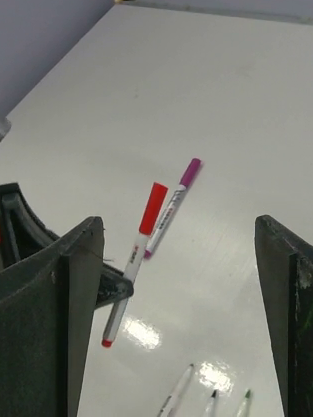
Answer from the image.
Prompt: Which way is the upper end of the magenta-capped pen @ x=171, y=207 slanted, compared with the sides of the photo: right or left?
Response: Right

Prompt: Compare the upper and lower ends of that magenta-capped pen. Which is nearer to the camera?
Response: The lower end

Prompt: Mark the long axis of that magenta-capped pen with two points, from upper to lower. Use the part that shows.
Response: x=198, y=158 and x=145, y=257

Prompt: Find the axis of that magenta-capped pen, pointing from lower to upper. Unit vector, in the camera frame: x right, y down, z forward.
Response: x=0.46, y=-0.83, z=0.32

